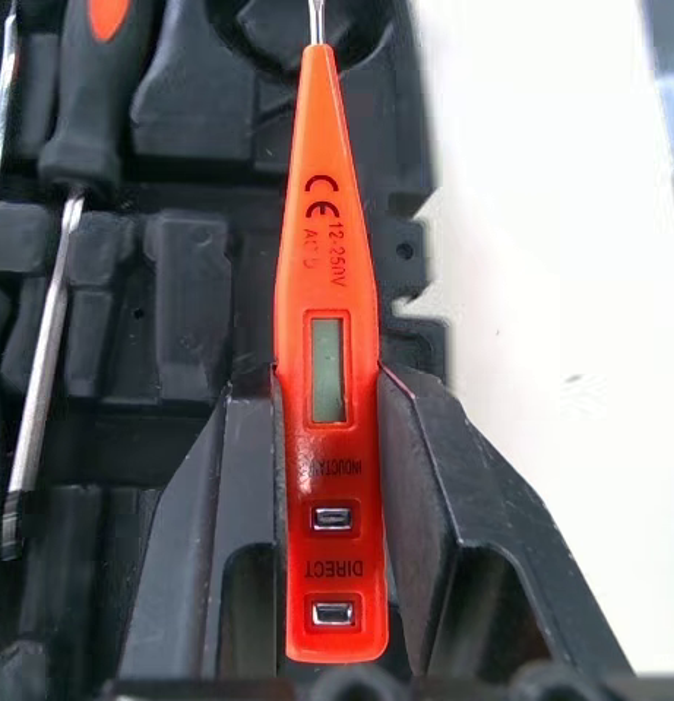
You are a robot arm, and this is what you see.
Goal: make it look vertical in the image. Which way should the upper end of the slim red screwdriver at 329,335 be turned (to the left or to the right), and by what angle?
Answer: Turn it to the right by 2°
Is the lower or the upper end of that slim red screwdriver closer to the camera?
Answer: The lower end
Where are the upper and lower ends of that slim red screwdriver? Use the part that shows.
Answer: 317,0 and 340,662
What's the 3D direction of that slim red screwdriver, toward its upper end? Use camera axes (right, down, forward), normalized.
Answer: (-0.04, -0.99, 0.15)
